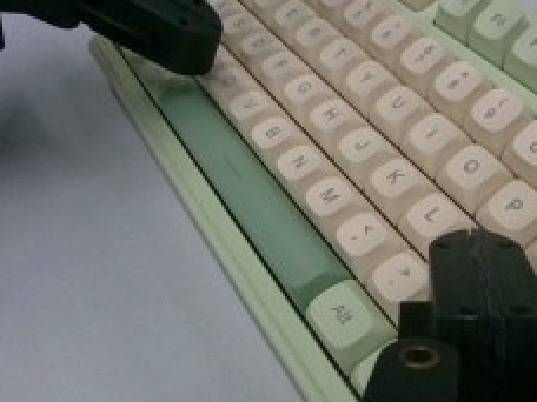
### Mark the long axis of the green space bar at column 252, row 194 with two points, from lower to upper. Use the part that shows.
column 327, row 292 and column 166, row 83

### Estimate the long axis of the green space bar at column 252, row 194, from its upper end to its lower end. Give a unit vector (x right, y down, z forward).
[0.44, 0.58, -0.69]

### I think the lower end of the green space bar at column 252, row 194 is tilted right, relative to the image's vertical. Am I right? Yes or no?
Yes

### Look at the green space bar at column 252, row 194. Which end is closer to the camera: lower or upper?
Lower

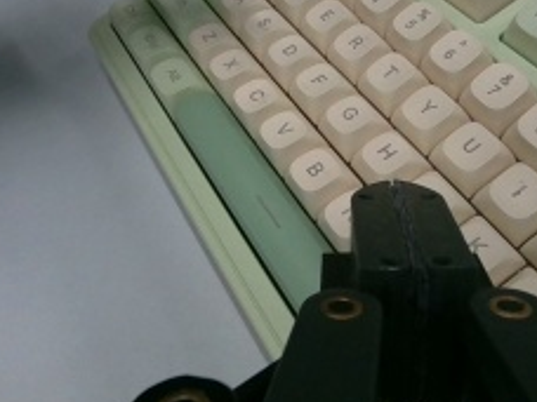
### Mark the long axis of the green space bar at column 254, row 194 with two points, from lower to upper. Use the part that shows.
column 317, row 294 and column 188, row 90

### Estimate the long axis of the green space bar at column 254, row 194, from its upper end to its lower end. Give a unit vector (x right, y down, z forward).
[0.44, 0.69, -0.58]

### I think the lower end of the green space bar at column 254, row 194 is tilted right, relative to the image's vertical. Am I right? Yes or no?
Yes

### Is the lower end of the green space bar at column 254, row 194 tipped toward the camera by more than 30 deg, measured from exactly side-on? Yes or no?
Yes

